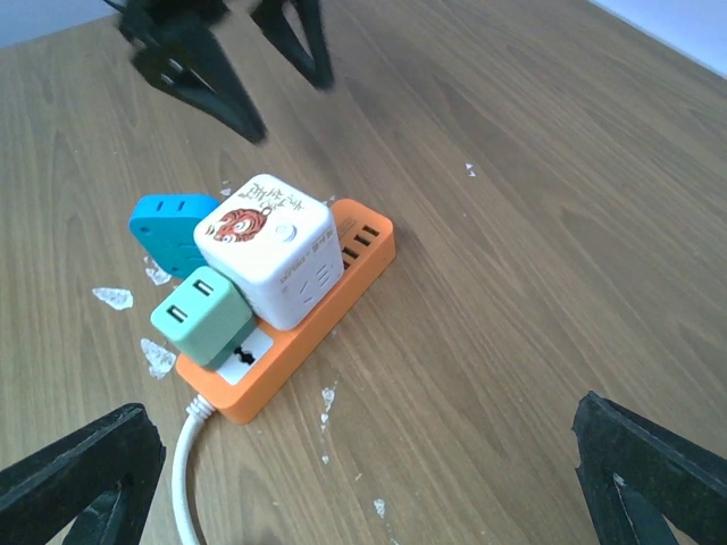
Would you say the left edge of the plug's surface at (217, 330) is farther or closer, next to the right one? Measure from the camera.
Closer
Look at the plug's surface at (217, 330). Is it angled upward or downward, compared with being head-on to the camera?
Downward
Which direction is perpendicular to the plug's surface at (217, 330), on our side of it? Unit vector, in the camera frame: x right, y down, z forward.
(0.79, 0.44, -0.42)
